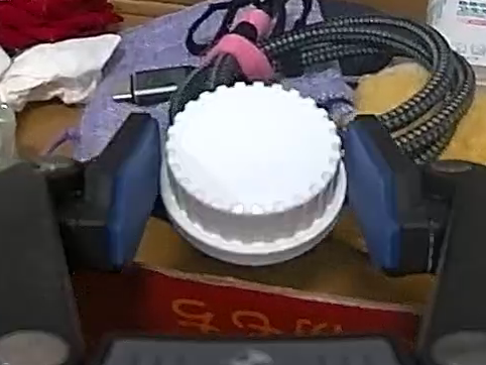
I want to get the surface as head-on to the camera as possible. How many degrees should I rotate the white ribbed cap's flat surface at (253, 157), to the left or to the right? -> 0 deg.
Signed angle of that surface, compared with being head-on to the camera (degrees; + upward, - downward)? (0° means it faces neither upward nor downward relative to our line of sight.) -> 42
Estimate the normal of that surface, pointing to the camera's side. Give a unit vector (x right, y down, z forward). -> [-0.01, -0.65, -0.76]
